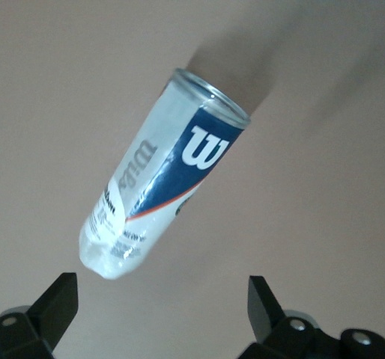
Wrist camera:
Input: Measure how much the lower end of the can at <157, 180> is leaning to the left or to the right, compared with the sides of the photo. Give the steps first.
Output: Ends: lower <98, 274>; upper <215, 88>
Result: To the left by 32°
